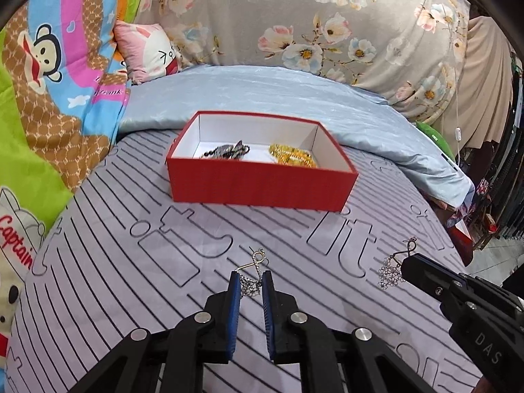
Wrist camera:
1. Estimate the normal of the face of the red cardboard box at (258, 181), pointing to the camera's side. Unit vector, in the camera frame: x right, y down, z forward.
(0.04, 0.67, -0.74)
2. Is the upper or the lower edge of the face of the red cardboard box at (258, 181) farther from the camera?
lower
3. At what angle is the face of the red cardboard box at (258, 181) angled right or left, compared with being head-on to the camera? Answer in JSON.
{"direction": "right", "degrees": 2}
